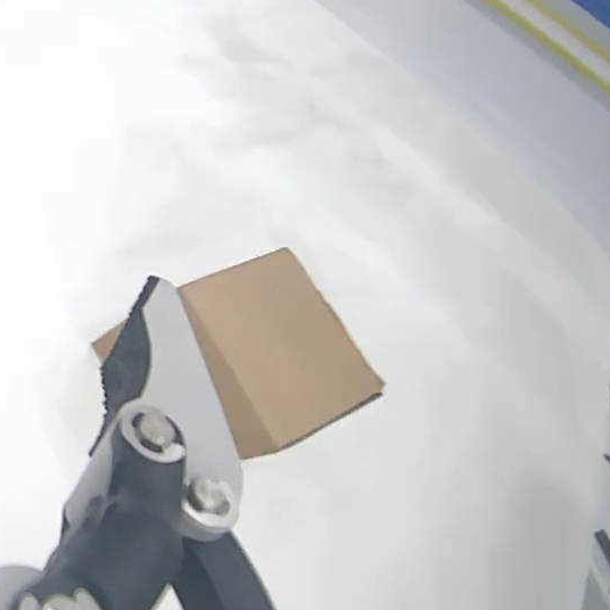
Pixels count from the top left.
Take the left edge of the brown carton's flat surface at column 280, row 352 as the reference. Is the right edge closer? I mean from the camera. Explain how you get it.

Normal (right, down, forward): [0.68, -0.41, -0.60]
Result: No

